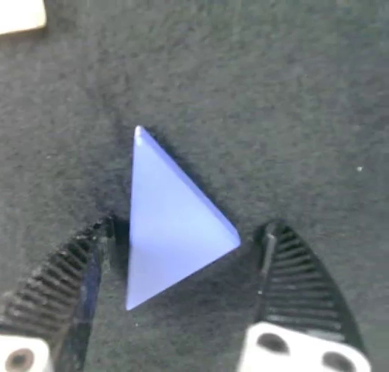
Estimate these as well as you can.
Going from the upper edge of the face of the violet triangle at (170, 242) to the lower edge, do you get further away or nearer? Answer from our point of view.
Further away
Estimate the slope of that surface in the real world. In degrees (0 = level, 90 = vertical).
5 degrees
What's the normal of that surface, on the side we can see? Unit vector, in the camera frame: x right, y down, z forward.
[0.04, 0.42, -0.90]
